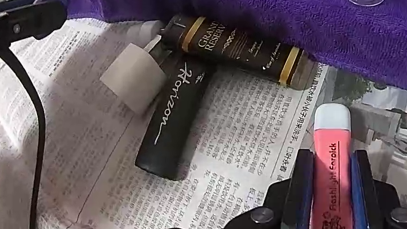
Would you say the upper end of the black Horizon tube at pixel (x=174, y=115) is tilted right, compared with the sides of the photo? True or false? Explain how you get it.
Ends: upper (x=198, y=56); lower (x=155, y=176)
Result: True.
